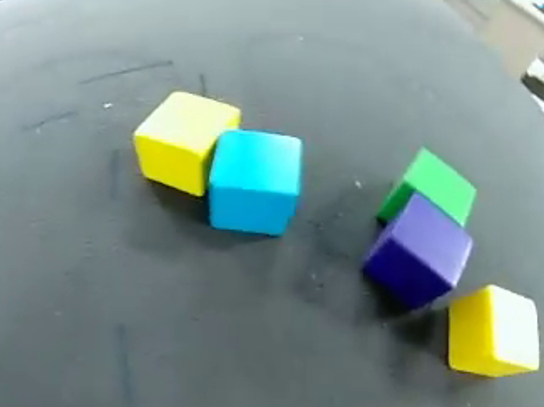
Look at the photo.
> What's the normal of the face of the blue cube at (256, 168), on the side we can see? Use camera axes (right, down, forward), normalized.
(0.15, -0.56, -0.81)
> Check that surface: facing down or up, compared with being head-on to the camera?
up
